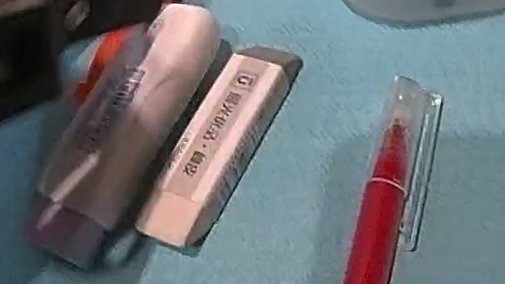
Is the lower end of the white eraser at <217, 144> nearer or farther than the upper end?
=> nearer
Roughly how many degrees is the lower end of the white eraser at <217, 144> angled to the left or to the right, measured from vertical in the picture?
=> to the left by 29 degrees
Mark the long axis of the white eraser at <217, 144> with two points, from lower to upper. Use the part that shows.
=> <162, 247> and <275, 43>
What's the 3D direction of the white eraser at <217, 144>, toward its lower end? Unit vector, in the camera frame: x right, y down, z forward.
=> x=-0.43, y=0.81, z=-0.40
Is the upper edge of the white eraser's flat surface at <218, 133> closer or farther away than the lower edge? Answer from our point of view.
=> farther away
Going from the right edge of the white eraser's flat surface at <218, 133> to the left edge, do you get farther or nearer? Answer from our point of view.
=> farther
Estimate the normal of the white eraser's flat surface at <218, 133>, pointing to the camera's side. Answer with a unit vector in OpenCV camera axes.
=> x=-0.16, y=-0.51, z=-0.84
